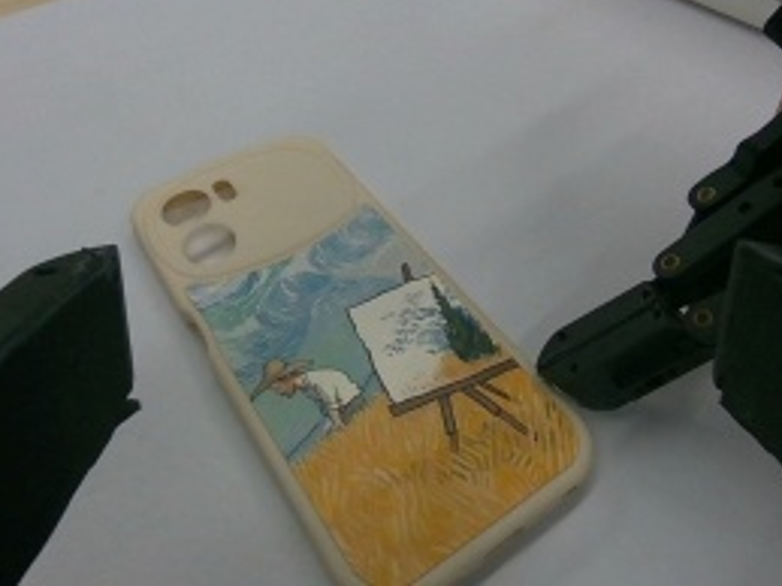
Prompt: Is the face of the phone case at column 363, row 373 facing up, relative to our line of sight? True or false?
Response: true

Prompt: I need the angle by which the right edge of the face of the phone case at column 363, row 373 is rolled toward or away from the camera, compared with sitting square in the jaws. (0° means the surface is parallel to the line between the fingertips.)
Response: 1 deg away

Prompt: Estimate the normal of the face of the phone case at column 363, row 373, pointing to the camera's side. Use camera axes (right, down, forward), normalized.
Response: x=0.03, y=-0.65, z=-0.76

